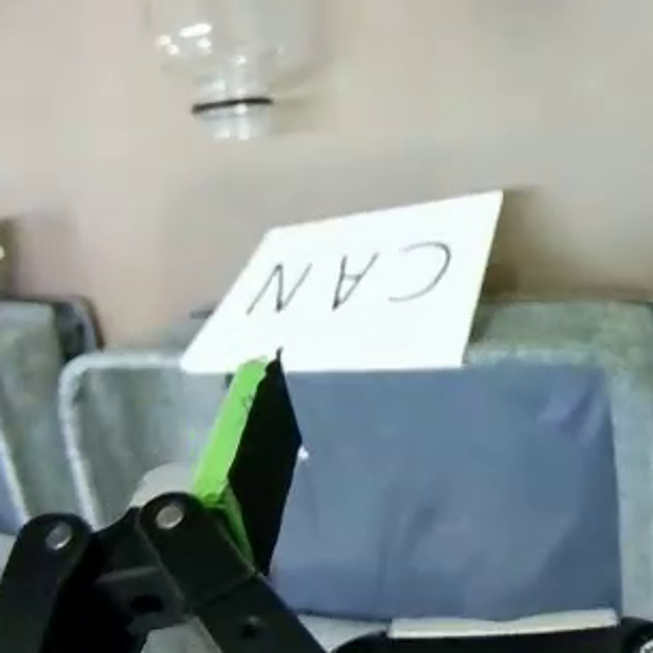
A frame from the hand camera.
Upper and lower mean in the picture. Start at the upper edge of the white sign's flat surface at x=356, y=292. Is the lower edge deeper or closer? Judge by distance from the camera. closer
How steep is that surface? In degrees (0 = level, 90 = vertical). 62°
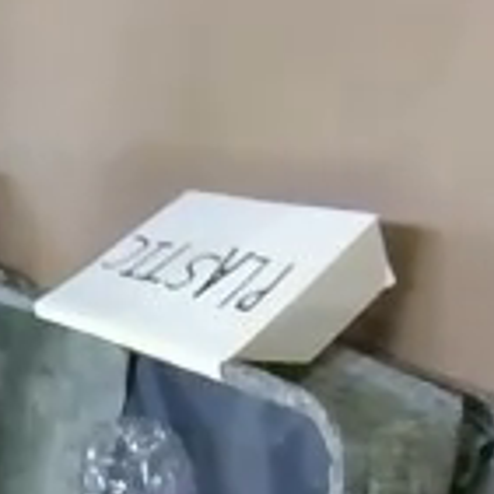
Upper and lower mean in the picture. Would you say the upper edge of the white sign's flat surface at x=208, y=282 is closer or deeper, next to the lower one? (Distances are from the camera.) deeper
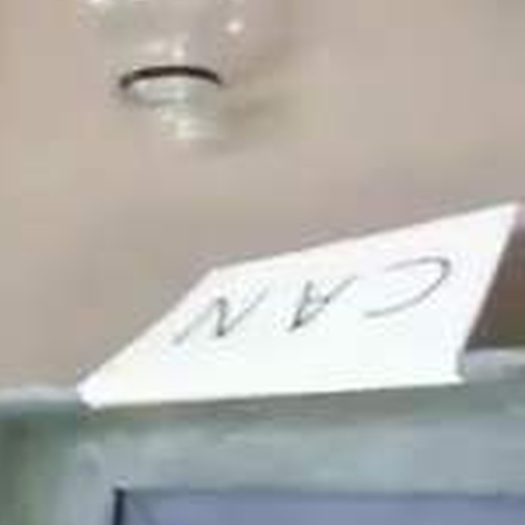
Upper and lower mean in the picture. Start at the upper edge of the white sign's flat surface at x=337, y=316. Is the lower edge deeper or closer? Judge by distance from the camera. closer
